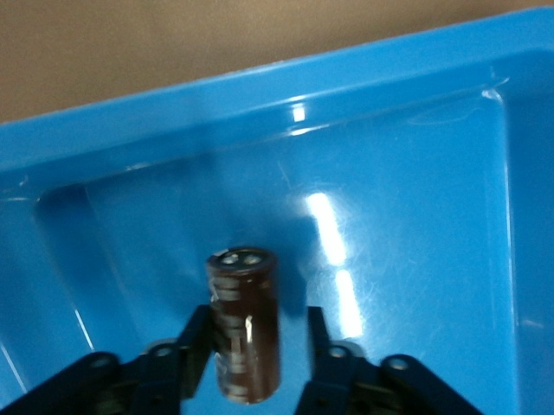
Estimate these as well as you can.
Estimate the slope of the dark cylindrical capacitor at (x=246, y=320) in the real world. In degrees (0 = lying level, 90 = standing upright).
1 deg.
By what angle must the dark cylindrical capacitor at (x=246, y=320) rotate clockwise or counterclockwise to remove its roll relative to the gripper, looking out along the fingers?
0 deg.
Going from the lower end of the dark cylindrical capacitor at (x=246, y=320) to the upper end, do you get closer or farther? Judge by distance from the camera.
Closer.
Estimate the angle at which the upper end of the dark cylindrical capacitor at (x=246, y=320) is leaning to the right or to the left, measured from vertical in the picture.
To the left by 3 deg.
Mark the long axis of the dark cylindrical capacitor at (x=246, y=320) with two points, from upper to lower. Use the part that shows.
(x=242, y=247) and (x=250, y=403)
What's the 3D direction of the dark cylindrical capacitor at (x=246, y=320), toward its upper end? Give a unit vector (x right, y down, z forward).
x=-0.02, y=-0.98, z=-0.22
